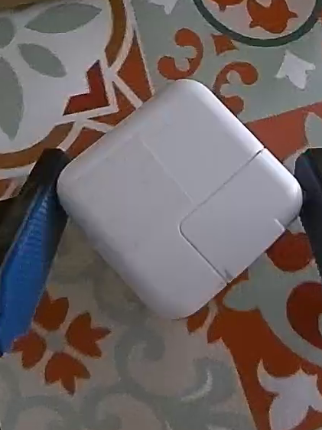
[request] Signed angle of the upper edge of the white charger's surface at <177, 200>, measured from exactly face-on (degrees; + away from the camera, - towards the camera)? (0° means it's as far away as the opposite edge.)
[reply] 2
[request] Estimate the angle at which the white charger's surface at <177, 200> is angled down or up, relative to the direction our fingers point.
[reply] Up by 37°.
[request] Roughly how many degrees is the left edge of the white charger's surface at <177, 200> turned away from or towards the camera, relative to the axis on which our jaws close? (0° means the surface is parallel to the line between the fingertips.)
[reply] 0°.
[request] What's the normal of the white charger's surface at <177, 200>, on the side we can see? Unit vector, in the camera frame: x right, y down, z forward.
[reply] x=-0.03, y=0.00, z=-1.00
